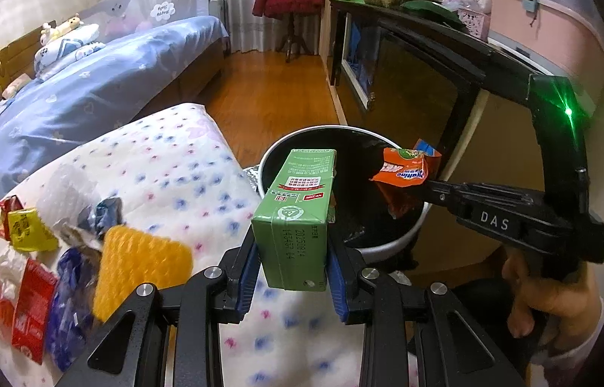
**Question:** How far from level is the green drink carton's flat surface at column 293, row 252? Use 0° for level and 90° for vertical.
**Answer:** 72°

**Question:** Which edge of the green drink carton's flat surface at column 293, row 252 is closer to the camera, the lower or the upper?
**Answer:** Upper

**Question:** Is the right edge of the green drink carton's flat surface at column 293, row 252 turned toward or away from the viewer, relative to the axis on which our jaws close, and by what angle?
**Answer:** Toward by 11°

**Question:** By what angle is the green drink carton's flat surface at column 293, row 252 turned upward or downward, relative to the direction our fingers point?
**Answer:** Down by 10°

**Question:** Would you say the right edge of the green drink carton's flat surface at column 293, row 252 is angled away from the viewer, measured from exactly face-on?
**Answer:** No

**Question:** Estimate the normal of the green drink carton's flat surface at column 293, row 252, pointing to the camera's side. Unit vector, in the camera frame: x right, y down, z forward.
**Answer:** [-0.15, 0.50, -0.85]

